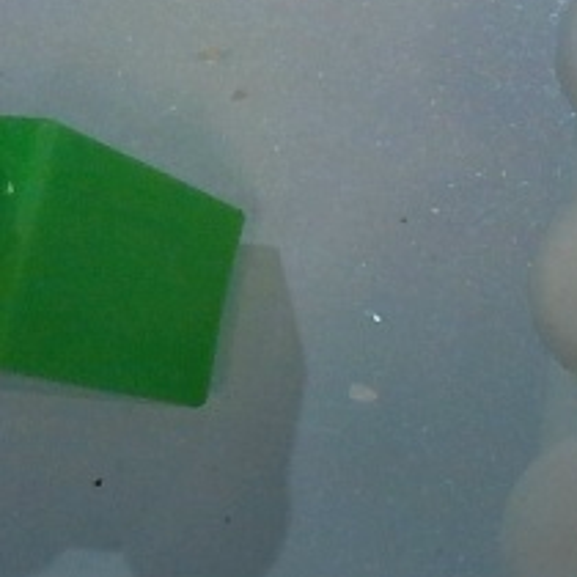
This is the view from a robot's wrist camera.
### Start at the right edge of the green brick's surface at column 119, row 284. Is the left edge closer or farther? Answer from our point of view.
closer

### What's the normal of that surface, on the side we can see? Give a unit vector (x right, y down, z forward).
x=0.85, y=0.10, z=-0.52

